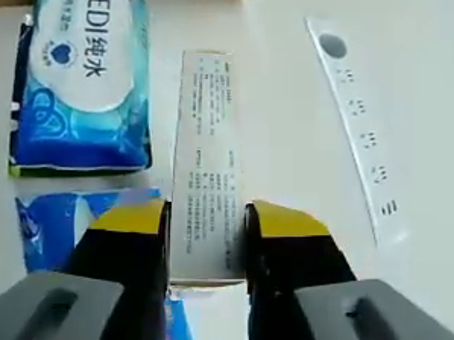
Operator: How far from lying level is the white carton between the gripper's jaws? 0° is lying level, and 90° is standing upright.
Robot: 14°
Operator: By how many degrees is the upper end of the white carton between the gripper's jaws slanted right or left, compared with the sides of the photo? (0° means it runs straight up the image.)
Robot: 0°
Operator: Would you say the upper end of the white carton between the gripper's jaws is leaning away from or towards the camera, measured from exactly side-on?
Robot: away
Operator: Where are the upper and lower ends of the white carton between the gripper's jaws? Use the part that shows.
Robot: 209,51 and 207,287
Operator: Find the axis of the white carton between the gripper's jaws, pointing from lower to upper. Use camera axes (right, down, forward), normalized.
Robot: (-0.03, -0.89, 0.46)
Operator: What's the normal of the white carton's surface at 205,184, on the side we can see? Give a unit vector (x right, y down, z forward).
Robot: (0.15, -0.46, -0.87)
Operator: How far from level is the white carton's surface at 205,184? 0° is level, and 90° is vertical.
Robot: 18°
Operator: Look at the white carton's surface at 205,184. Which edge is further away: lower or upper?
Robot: upper
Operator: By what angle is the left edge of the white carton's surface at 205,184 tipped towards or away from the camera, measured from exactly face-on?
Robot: 6° towards
